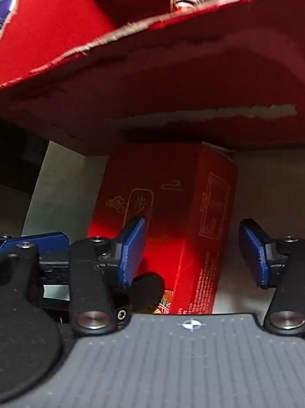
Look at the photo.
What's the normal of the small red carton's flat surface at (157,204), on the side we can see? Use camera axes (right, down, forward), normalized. (-0.64, -0.21, -0.74)
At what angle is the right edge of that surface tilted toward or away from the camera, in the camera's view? Toward the camera by 40°
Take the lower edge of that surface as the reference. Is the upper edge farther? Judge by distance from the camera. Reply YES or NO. YES
